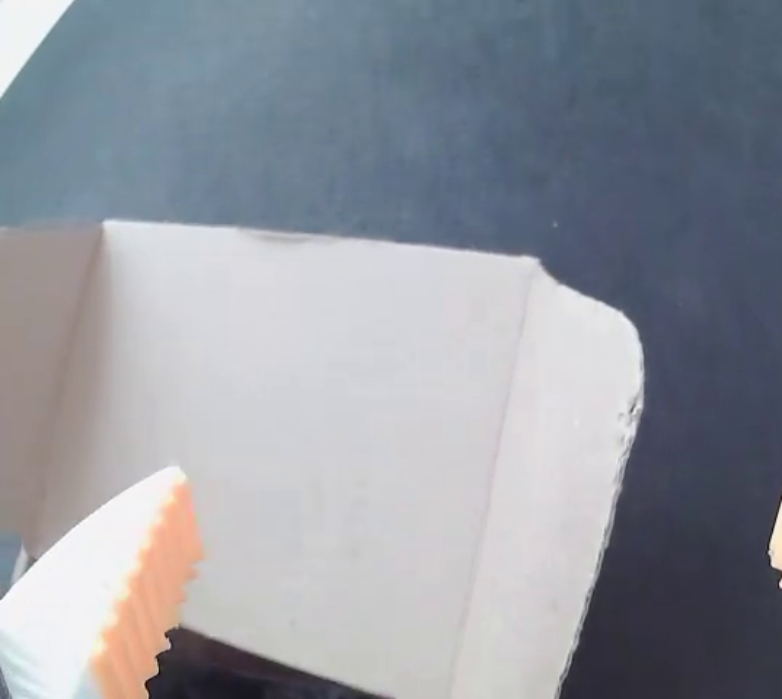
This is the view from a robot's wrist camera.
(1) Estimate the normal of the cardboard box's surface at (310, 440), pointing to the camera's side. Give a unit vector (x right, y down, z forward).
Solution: (-0.33, -0.26, -0.91)
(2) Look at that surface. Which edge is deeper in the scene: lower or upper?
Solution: the upper edge
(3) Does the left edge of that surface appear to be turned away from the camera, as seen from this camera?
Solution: yes
